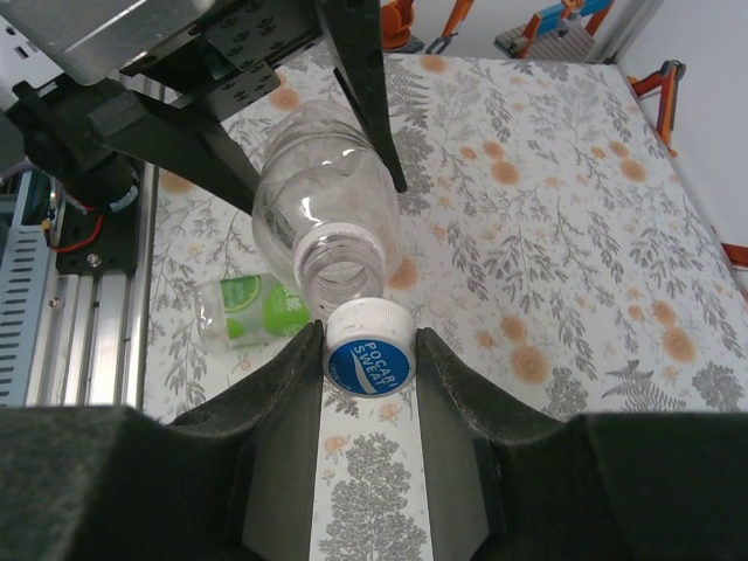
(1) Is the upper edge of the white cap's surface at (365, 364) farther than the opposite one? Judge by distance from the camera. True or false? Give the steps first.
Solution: Normal (right, down, forward): x=-0.05, y=0.56, z=-0.83
Result: false
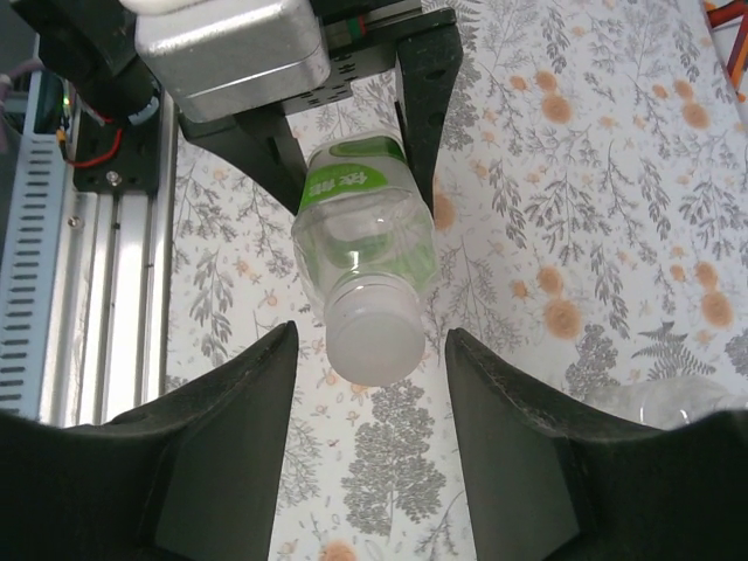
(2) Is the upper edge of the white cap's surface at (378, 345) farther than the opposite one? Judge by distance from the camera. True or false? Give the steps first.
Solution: Normal (right, down, forward): x=0.03, y=0.45, z=-0.89
Result: false
